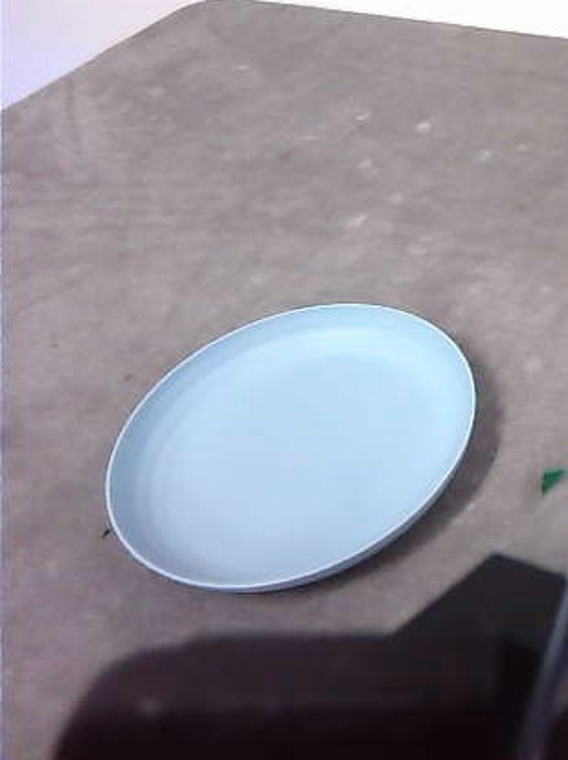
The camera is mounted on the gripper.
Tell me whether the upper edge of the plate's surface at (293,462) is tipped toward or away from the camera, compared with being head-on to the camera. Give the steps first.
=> Normal (right, down, forward): (-0.29, -0.67, -0.68)
Result: Away
